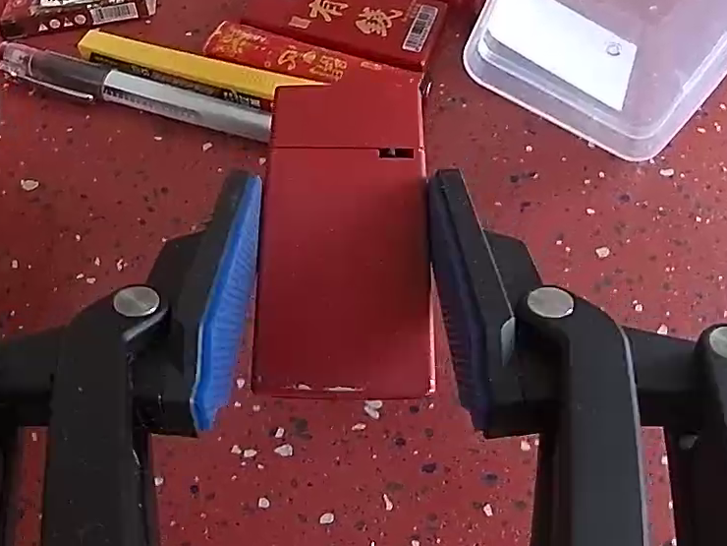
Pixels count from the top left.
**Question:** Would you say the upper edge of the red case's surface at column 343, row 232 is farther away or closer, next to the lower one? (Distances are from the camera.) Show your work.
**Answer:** Normal (right, down, forward): x=0.02, y=-0.27, z=-0.96
Result: Farther away.

